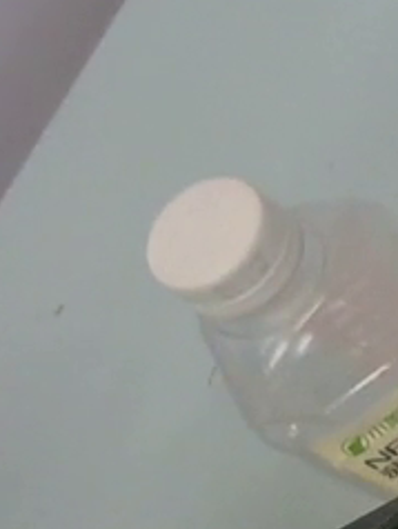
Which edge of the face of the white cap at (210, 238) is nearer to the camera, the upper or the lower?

Lower.

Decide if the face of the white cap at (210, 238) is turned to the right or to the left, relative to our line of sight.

Left.

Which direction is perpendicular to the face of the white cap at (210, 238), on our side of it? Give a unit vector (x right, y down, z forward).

[-0.62, -0.43, -0.66]

